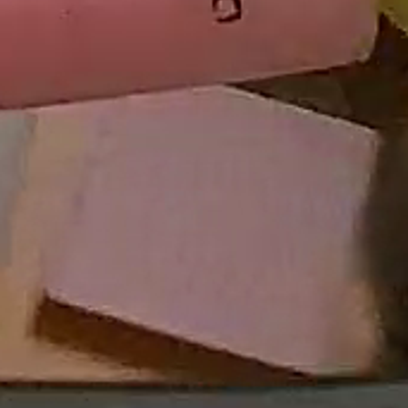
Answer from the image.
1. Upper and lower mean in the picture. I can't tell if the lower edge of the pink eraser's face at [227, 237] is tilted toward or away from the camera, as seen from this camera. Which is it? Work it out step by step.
Normal (right, down, forward): x=0.32, y=-0.31, z=-0.90
Result: toward the camera
